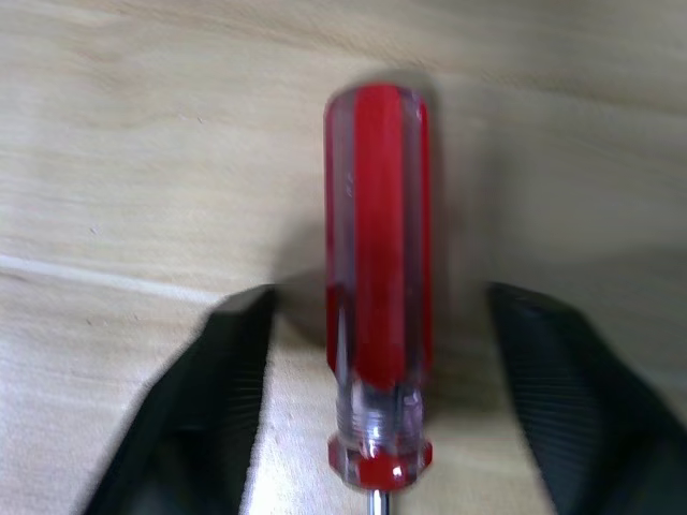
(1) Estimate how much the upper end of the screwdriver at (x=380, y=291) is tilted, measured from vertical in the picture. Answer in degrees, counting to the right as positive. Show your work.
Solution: Ends: upper (x=380, y=83); lower (x=379, y=514)
Result: 0
